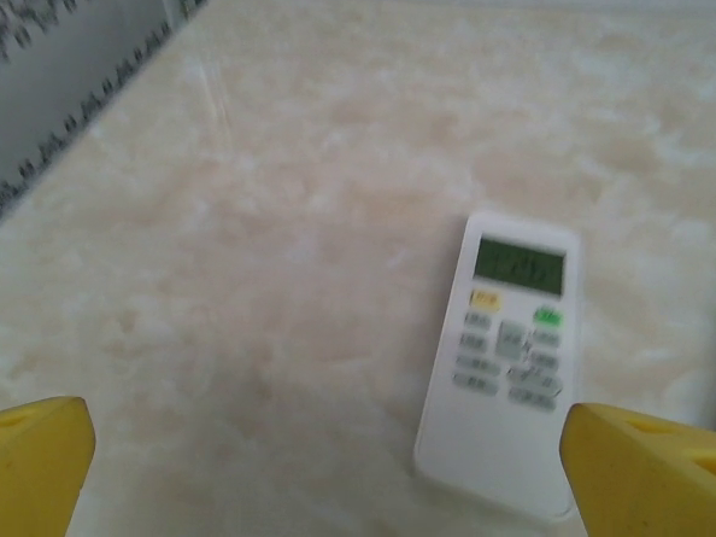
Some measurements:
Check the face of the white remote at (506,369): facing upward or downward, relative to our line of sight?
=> Upward
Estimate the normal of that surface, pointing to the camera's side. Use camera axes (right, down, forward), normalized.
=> (0.01, -0.61, -0.79)
